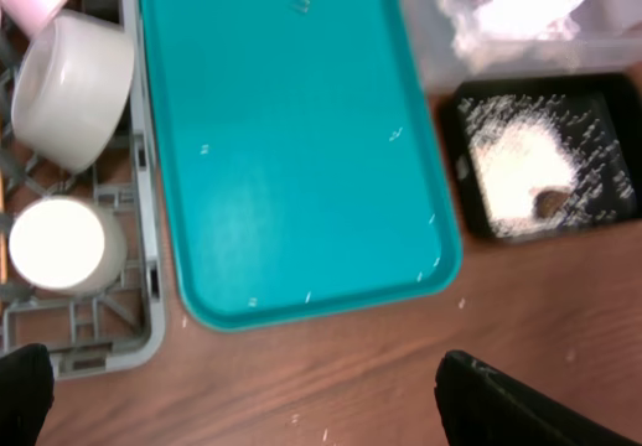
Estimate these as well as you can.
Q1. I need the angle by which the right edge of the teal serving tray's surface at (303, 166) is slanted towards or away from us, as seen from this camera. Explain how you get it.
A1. Normal (right, down, forward): (0.37, -0.19, -0.91)
Result: 20° away from us

